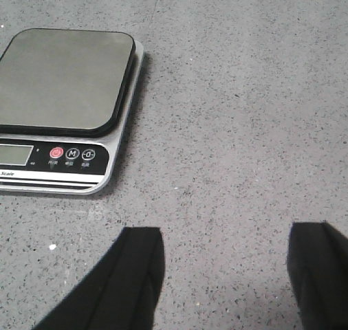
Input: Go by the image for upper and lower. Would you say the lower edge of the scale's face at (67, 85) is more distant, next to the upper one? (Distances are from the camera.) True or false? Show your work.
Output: Normal (right, down, forward): [-0.09, -0.53, -0.84]
Result: false
